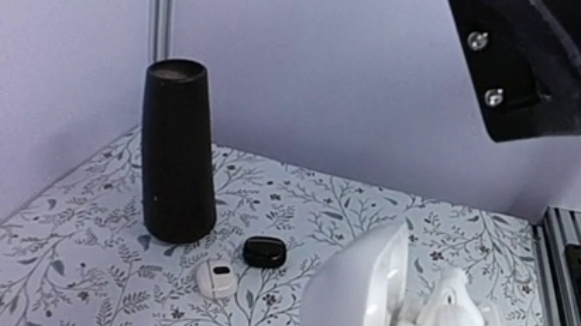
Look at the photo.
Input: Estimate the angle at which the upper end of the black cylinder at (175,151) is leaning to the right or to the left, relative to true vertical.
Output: 2° to the right
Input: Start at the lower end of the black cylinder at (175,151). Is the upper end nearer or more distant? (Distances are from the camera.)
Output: nearer
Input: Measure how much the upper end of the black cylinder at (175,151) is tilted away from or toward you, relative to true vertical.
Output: 3° away from me
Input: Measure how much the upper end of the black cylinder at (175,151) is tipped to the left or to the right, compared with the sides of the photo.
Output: 0°
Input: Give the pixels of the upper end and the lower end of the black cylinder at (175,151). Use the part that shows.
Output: (178,59) and (177,243)
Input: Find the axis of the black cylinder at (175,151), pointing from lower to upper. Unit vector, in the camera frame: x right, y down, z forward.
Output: x=0.11, y=-0.89, z=-0.44
